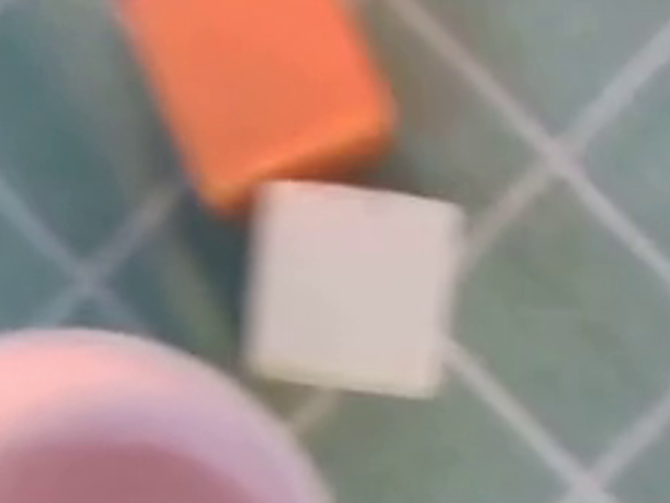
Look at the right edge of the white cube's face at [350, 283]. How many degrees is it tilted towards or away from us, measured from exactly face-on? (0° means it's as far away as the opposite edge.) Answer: away by 11 degrees
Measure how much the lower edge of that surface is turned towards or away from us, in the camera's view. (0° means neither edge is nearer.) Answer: towards by 1 degree
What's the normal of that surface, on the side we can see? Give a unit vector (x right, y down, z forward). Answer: [0.19, -0.04, -0.98]
